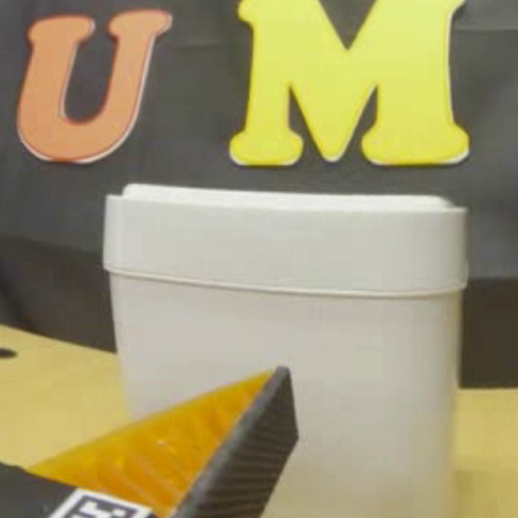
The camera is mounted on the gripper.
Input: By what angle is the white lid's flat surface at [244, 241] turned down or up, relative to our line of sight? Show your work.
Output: Normal (right, down, forward): [-0.26, 0.13, -0.96]
Result: down by 6°
